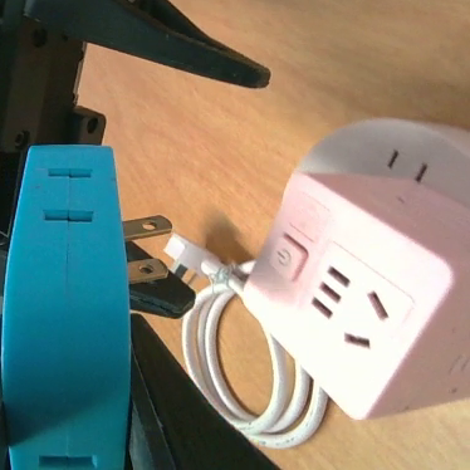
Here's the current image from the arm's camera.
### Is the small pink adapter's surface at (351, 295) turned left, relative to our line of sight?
yes

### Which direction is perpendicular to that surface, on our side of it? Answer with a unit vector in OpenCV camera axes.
(-0.73, 0.01, -0.68)

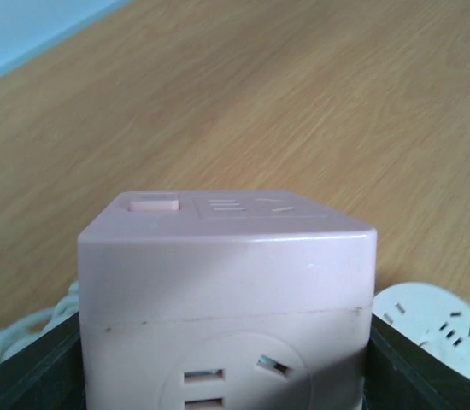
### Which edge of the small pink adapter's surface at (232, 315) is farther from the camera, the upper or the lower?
the lower edge

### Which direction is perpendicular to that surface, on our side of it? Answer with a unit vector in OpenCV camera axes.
(0.15, 0.17, -0.97)

